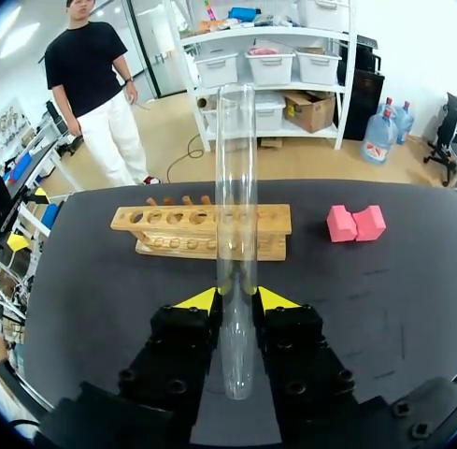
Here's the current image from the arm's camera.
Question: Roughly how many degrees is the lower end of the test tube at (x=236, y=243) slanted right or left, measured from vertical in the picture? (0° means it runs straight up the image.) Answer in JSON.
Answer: {"direction": "right", "degrees": 1}

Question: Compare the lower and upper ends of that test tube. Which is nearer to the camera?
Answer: the upper end

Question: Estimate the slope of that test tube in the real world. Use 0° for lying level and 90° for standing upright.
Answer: 37°

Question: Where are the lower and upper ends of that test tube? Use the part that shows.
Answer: (x=240, y=399) and (x=235, y=84)

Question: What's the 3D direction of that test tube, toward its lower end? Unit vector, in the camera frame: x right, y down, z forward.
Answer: (0.01, 1.00, 0.10)

